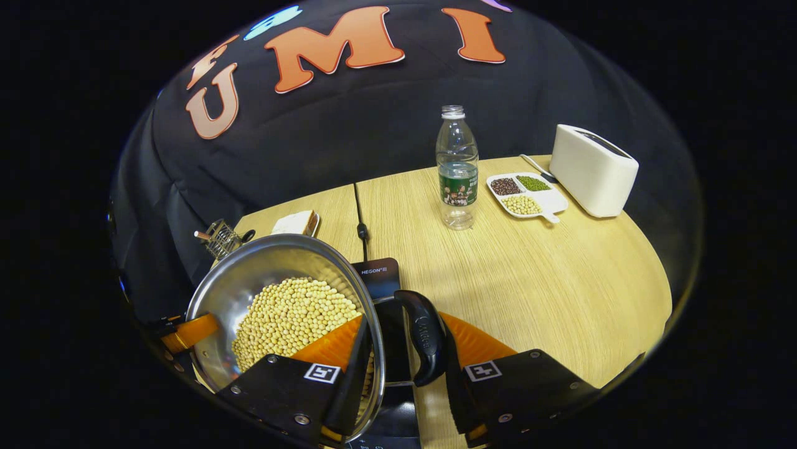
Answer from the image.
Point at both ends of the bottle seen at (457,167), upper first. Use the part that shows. (452,105) and (456,229)
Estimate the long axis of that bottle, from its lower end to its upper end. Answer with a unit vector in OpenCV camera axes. [-0.15, -0.80, -0.58]
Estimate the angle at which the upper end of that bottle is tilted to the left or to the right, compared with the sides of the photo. 2° left.
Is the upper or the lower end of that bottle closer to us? Upper.
